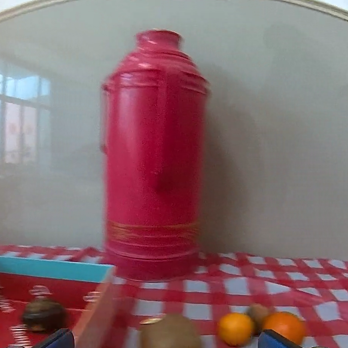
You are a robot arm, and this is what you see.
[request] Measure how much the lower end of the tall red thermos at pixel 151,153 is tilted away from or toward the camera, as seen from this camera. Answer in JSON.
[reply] {"direction": "away", "degrees": 1}
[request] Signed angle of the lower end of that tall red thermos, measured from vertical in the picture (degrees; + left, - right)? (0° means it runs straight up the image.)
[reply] -1
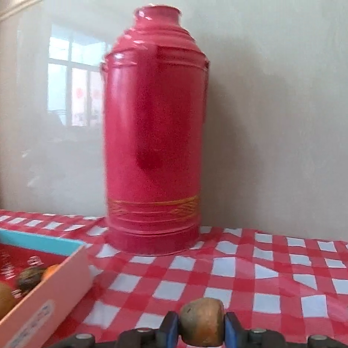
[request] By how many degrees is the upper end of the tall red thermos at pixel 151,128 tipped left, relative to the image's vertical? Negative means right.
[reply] -1
